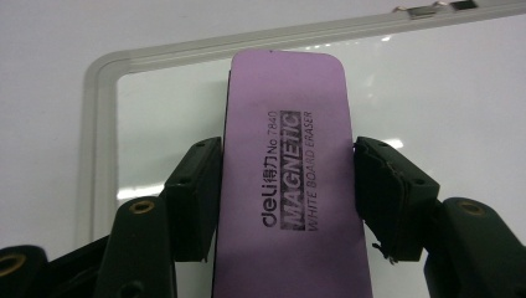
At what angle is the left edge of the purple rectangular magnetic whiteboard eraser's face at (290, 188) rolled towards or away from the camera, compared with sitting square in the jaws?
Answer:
2° towards the camera
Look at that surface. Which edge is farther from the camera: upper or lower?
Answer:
the upper edge
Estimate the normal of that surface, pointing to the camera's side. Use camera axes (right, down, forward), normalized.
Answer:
[0.04, -0.40, -0.92]
